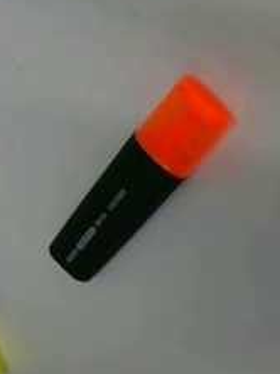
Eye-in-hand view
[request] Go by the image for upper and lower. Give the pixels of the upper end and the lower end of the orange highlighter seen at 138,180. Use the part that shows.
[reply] 210,91 and 65,271
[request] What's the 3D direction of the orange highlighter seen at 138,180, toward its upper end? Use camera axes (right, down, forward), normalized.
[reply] x=0.55, y=-0.69, z=-0.48
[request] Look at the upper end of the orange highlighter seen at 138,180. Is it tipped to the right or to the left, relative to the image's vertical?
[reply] to the right
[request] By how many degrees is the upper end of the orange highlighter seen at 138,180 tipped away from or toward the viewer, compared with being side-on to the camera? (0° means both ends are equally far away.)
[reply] toward the viewer by 29 deg
